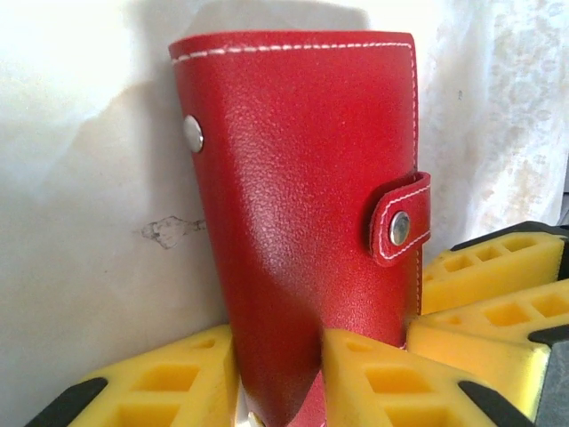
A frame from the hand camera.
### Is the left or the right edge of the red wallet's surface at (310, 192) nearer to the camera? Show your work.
Normal (right, down, forward): (0.64, 0.16, -0.75)
Result: The left edge

